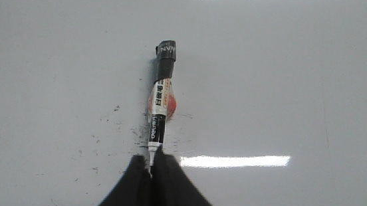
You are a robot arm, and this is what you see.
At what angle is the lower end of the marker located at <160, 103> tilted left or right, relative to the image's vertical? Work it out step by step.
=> Ends: lower <153, 166>; upper <167, 40>
Result: Left by 6°
